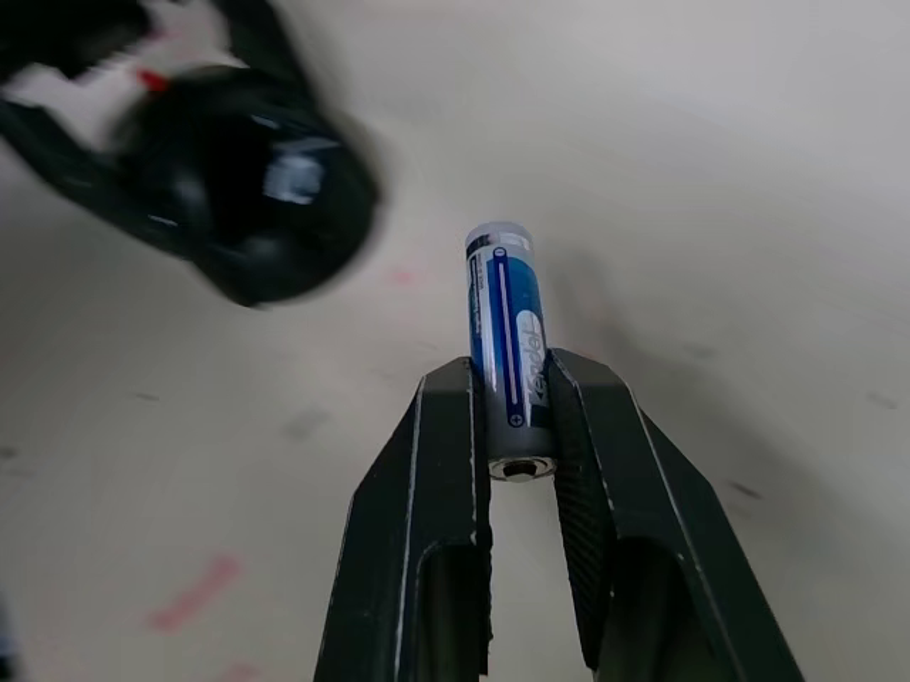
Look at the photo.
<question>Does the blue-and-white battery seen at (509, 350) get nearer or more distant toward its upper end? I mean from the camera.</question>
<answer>More distant.</answer>
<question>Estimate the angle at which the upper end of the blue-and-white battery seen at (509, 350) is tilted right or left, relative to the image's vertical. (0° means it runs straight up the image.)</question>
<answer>8 degrees left.</answer>
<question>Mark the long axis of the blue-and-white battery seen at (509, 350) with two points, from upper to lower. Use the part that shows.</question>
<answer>(492, 222) and (526, 479)</answer>
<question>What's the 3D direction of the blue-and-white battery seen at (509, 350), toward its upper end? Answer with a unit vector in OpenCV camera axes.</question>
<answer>x=-0.04, y=-0.75, z=0.66</answer>
